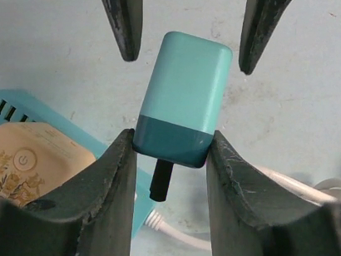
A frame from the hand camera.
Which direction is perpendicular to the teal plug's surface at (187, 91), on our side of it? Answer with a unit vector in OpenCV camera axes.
(0.02, -0.06, -1.00)

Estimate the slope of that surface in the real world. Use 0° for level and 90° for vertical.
13°.

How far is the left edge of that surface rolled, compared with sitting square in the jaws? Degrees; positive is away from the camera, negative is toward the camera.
-2

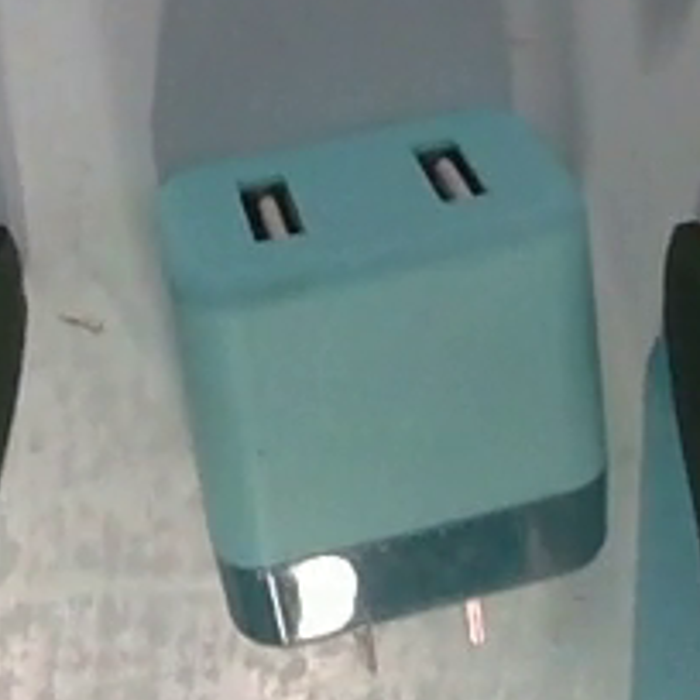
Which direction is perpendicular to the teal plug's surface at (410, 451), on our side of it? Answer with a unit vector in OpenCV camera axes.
(0.21, 0.50, -0.84)

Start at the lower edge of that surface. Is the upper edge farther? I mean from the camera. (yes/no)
No.

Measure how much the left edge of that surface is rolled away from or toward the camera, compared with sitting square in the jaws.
Toward by 12°.

